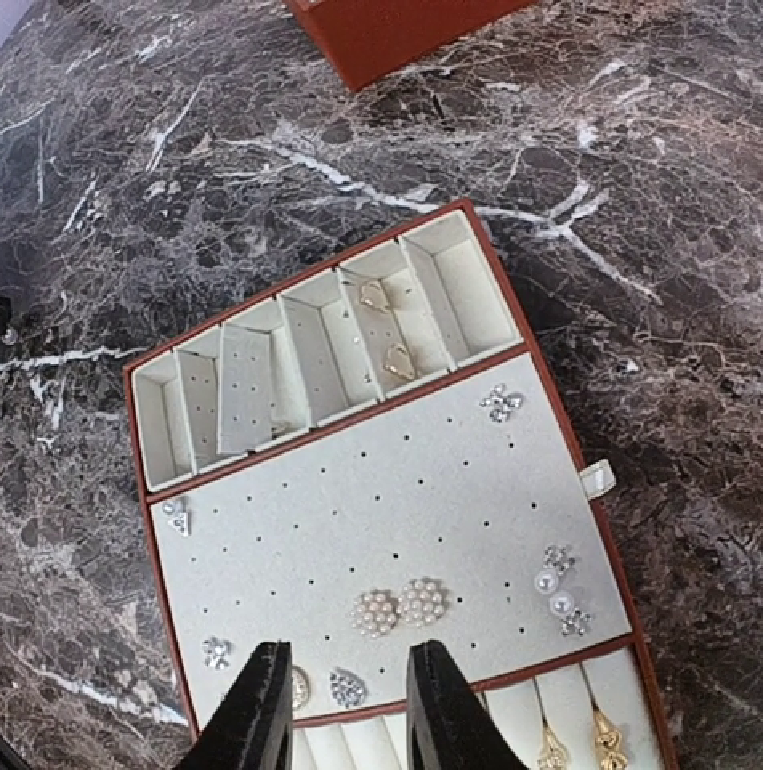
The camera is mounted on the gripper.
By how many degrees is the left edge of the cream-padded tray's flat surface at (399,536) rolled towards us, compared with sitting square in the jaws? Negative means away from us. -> -22
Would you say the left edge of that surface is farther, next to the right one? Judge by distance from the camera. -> yes
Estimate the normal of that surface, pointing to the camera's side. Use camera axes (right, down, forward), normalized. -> x=-0.33, y=-0.27, z=-0.91
